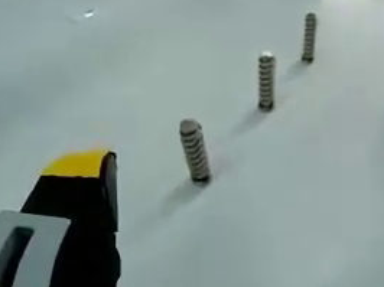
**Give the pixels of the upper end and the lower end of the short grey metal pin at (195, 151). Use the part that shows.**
(188, 119) and (202, 182)

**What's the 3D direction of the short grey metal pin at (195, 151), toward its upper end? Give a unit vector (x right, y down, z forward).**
x=-0.14, y=-0.73, z=-0.67

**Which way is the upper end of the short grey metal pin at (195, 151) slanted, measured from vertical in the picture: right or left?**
left

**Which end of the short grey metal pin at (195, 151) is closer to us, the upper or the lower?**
upper

